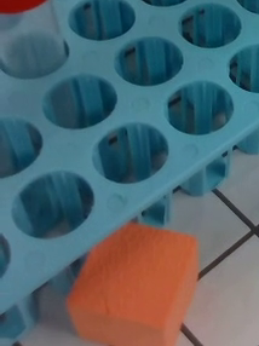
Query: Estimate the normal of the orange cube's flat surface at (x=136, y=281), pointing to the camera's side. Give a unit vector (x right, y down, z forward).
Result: [-0.08, -0.54, -0.84]
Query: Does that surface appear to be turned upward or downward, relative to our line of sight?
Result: up
